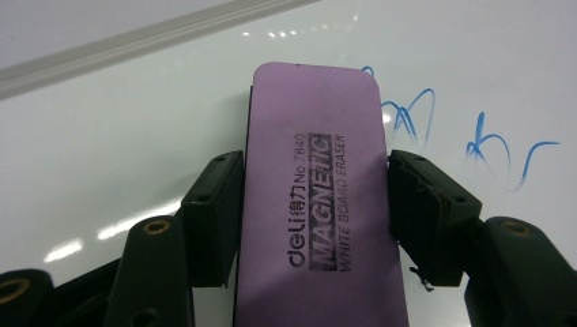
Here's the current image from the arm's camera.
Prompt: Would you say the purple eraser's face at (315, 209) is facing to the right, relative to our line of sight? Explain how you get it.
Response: Normal (right, down, forward): x=0.09, y=-0.40, z=-0.91
Result: Yes.

